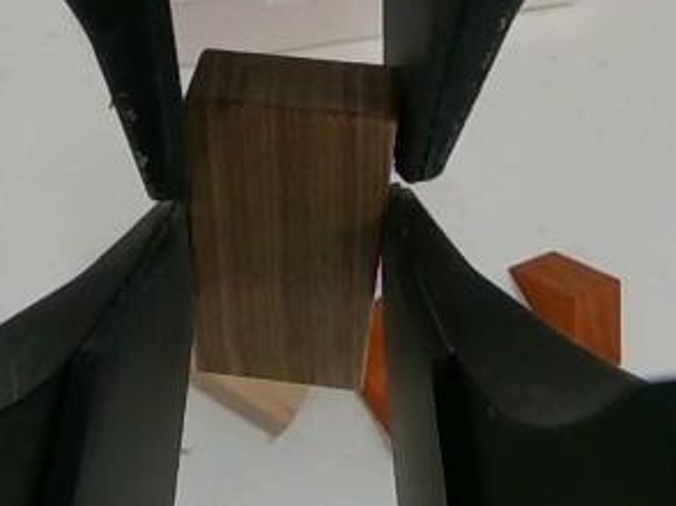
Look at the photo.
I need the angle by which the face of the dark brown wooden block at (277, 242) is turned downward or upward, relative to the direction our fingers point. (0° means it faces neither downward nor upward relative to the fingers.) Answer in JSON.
{"direction": "up", "degrees": 16}

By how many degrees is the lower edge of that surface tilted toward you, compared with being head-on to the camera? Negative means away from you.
-44

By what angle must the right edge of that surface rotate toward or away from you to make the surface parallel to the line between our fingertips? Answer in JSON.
{"turn": "away", "degrees": 4}

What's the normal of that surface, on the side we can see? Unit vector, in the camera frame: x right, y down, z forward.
[-0.05, 0.70, -0.72]

